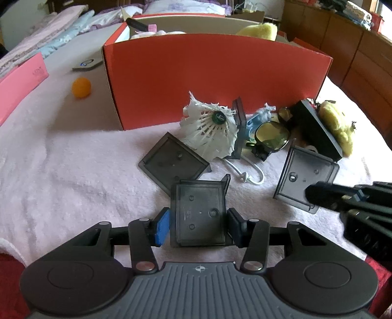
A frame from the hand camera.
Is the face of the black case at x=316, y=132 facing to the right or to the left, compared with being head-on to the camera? left
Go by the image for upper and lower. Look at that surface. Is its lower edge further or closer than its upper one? further
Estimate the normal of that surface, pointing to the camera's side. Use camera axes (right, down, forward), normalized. (-0.75, 0.34, -0.57)
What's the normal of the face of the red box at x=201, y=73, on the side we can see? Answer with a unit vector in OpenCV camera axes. (0.25, 0.73, -0.64)
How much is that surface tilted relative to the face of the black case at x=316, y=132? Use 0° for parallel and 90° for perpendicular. 65 degrees
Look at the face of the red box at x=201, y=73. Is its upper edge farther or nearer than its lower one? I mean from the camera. nearer
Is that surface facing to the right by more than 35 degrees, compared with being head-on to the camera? no
